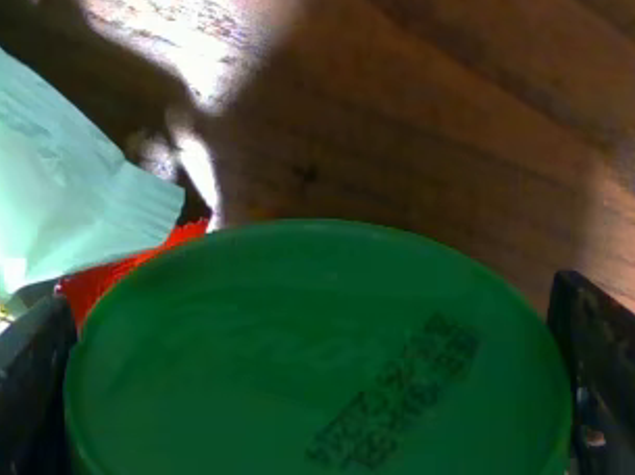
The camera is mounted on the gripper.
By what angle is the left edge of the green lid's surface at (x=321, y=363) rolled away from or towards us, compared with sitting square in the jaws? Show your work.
Normal (right, down, forward): x=0.08, y=-0.66, z=-0.75
Line between the fingertips: x=1.00, y=0.00, z=0.02
Result: 4° towards

